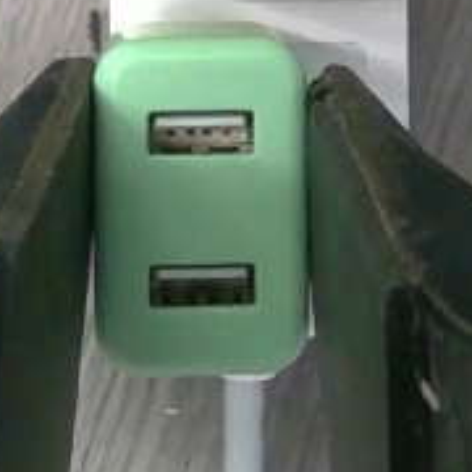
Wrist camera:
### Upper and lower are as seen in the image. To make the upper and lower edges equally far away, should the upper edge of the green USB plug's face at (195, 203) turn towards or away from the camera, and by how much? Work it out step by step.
Normal (right, down, forward): x=0.08, y=0.20, z=-0.98
Result: turn it away from the camera by 10°

